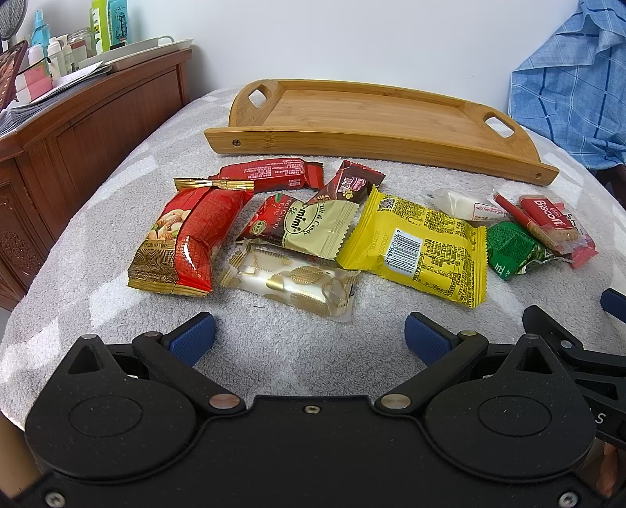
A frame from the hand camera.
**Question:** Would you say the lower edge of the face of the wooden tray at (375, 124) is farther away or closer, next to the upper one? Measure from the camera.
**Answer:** closer

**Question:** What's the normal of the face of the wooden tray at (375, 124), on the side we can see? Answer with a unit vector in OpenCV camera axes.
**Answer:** (0.05, -0.74, -0.67)

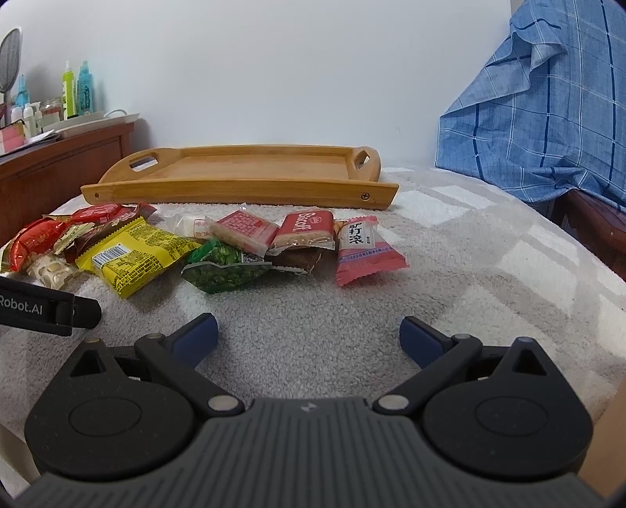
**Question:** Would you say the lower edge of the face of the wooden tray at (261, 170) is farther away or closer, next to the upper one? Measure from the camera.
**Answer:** closer

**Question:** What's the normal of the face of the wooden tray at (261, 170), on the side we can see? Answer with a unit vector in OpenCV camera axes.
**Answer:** (0.03, -0.88, -0.48)

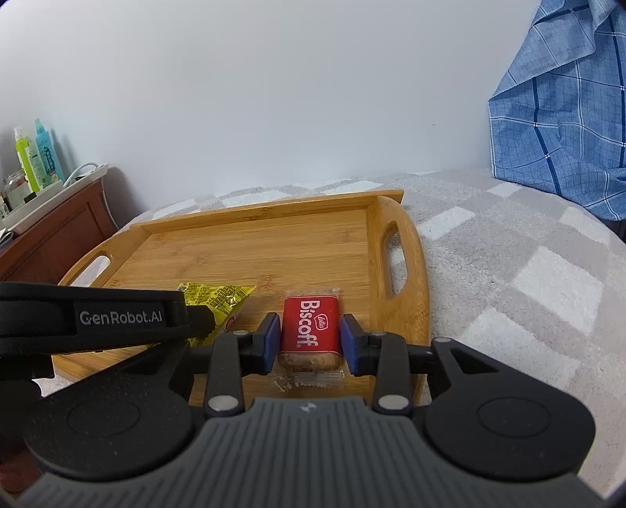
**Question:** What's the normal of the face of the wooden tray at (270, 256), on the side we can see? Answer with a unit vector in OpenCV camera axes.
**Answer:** (-0.18, -0.82, -0.55)

